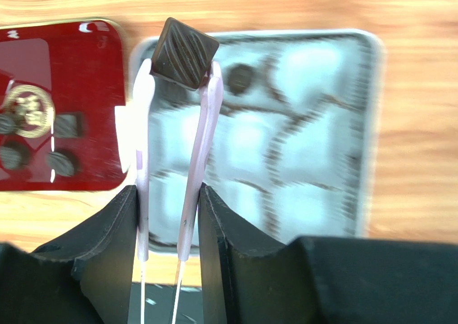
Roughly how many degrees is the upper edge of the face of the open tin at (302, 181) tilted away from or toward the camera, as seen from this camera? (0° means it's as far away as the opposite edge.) 9 degrees toward
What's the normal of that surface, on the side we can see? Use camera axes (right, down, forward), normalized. (-0.02, 0.08, -1.00)
